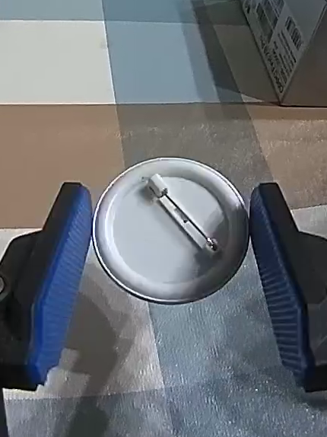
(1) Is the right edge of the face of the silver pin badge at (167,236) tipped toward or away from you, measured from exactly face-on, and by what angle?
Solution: 0°
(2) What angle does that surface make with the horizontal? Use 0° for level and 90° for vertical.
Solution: 17°
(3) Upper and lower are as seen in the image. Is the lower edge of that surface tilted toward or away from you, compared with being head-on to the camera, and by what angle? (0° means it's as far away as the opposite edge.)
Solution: 14° toward
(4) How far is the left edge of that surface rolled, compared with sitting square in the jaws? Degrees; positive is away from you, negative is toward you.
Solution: 1
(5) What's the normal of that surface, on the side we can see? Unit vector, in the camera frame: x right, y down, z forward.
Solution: (-0.01, -0.27, -0.96)
